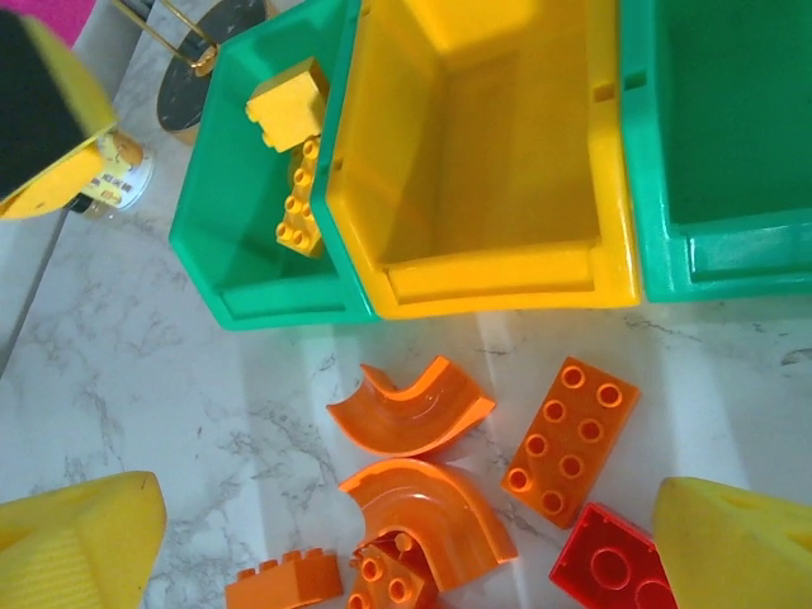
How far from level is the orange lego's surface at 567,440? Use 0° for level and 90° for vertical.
1 degree
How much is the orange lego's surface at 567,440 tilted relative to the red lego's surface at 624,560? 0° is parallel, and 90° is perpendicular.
5 degrees
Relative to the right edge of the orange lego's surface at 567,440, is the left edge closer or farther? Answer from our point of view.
Farther
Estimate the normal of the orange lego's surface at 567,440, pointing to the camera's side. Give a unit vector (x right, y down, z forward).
x=-0.54, y=-0.30, z=-0.79
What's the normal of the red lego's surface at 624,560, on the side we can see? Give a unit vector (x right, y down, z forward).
x=-0.59, y=-0.34, z=-0.73
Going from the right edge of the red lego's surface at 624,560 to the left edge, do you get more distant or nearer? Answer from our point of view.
More distant
